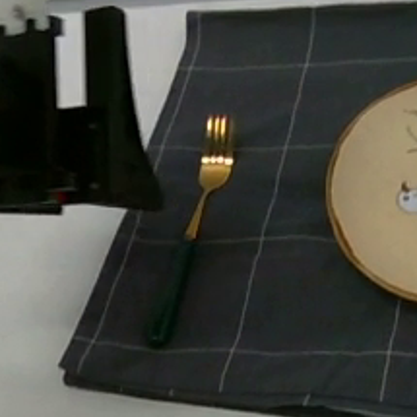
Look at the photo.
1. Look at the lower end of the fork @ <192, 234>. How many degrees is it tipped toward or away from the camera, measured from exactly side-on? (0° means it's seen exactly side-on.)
36 deg toward
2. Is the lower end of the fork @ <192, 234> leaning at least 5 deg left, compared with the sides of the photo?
yes
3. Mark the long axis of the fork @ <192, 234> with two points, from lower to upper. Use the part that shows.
<155, 347> and <230, 117>
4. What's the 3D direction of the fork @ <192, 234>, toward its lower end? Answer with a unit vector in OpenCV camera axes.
[-0.24, 0.76, -0.60]
